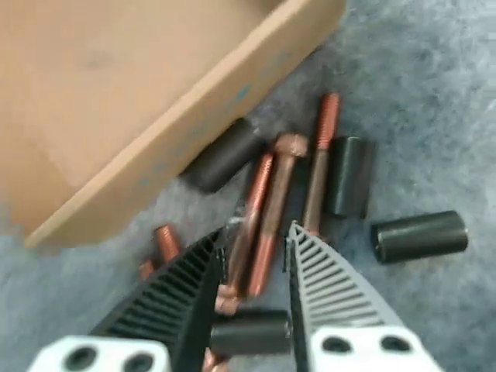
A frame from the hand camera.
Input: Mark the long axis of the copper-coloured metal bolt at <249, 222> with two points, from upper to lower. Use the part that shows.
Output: <268, 153> and <229, 294>
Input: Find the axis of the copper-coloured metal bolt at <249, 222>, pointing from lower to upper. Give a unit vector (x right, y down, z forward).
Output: x=0.27, y=-0.96, z=0.09
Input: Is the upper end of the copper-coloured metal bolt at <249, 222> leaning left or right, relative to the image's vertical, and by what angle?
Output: Right by 15°
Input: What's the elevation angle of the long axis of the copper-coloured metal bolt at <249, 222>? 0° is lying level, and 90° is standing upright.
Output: 3°
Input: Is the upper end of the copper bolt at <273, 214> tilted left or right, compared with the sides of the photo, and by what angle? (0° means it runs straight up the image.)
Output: Right by 13°
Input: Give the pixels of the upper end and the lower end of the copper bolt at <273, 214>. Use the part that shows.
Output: <293, 133> and <254, 297>
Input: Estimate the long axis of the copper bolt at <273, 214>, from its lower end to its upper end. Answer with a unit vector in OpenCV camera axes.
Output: x=0.23, y=-0.97, z=0.05
